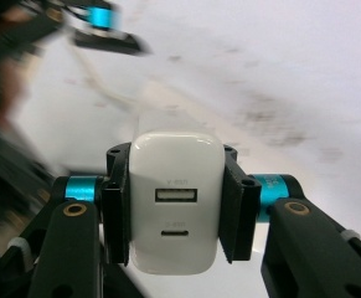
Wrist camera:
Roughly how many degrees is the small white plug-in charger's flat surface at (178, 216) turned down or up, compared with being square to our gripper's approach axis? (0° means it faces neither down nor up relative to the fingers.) Up by 3 deg.
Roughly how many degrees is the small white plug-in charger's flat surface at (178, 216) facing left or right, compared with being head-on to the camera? Right by 7 deg.
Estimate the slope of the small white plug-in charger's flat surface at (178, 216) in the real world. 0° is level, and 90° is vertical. 42 deg.
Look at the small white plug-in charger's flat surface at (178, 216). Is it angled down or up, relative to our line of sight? Down.
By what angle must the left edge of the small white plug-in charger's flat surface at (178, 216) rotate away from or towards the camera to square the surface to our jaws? Turn it towards the camera by 2 deg.
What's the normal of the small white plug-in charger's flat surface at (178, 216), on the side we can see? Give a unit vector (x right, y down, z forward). (0.12, 0.26, -0.96)
